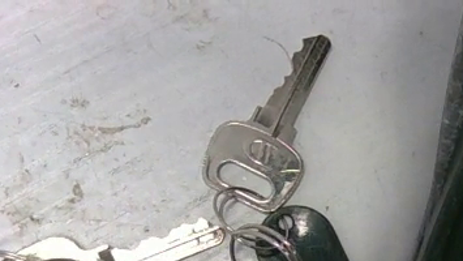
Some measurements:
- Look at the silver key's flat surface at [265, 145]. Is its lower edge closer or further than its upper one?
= closer
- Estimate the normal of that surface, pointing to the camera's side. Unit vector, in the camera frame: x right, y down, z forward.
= x=-0.03, y=-0.33, z=-0.94
